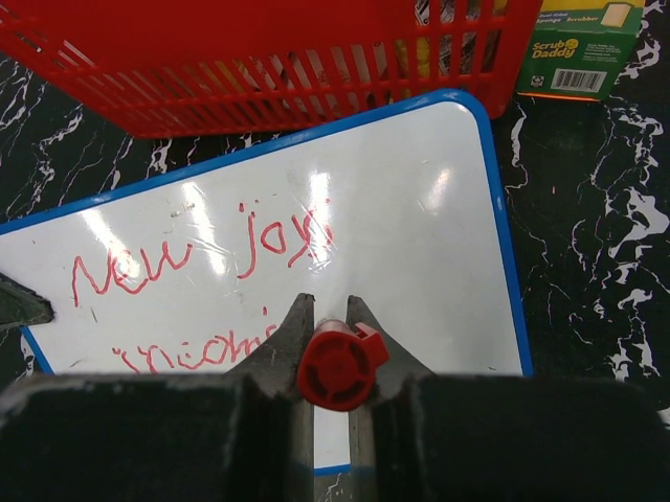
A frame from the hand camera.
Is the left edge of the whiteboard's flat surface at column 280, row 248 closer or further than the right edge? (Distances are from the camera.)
further

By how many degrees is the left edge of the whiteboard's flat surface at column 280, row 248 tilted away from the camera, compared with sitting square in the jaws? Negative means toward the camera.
7

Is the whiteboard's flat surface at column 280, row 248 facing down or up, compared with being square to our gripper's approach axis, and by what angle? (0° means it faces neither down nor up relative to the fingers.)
33 degrees up

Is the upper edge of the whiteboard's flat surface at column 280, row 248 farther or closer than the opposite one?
closer

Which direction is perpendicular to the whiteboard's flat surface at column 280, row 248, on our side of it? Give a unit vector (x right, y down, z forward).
(-0.13, 0.29, -0.95)

